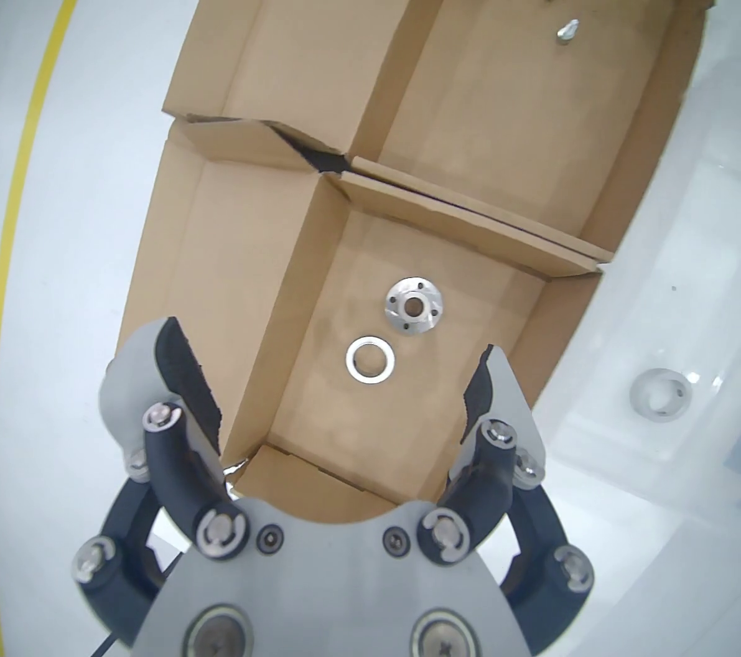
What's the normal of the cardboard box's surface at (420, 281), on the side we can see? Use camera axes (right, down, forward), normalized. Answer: [-0.09, 0.12, -0.99]
